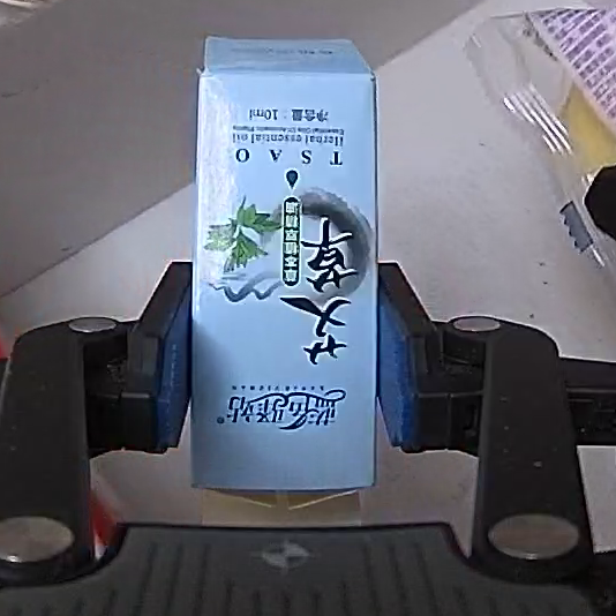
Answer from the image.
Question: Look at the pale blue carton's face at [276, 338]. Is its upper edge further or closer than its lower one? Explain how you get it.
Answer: Normal (right, down, forward): x=0.09, y=0.13, z=-0.99
Result: Closer.

